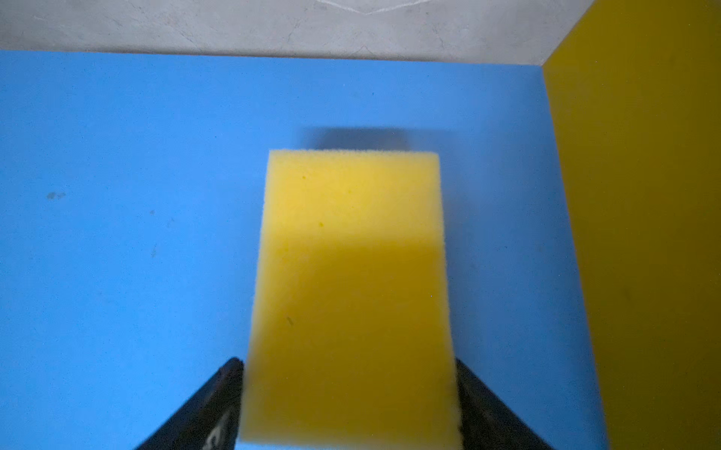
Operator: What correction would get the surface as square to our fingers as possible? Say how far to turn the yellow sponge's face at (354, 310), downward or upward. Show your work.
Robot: Normal (right, down, forward): x=0.04, y=-0.31, z=-0.95
Fingers: x=-0.07, y=-0.45, z=0.89
Result: turn it down by 45 degrees
